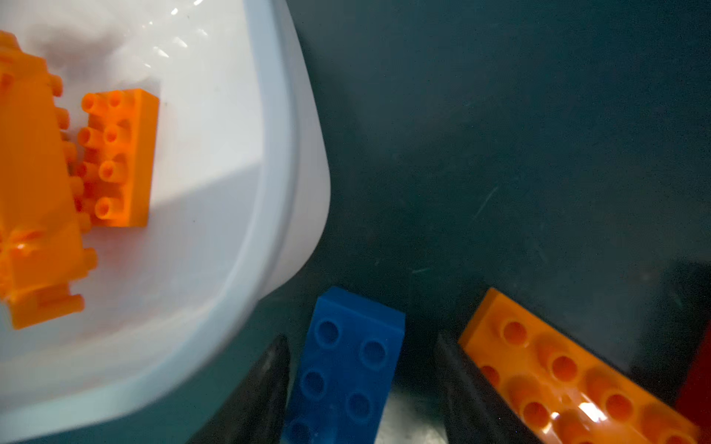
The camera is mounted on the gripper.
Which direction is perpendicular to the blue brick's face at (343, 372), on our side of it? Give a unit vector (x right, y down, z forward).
x=-0.17, y=-0.11, z=-0.98
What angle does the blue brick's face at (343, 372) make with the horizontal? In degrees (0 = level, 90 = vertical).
5 degrees
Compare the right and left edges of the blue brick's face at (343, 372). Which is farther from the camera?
Left
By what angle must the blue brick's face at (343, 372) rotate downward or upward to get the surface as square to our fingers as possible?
Turn it 37 degrees down
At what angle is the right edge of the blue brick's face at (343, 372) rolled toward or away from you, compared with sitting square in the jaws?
10 degrees toward
